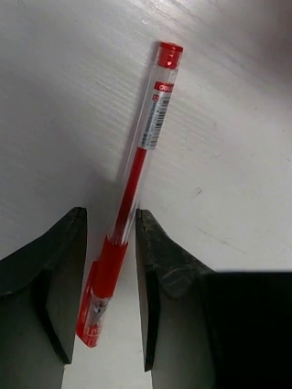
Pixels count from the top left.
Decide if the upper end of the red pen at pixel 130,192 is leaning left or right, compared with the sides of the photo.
Right.
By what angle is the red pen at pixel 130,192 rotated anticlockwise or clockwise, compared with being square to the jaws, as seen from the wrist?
16° clockwise.
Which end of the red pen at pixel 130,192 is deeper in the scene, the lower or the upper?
Lower.
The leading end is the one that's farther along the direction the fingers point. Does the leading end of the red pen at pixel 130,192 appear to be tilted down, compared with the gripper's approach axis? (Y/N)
N
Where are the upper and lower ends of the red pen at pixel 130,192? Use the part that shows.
173,43 and 85,345
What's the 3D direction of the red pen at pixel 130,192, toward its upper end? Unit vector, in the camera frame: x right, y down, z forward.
[0.27, -0.87, -0.42]
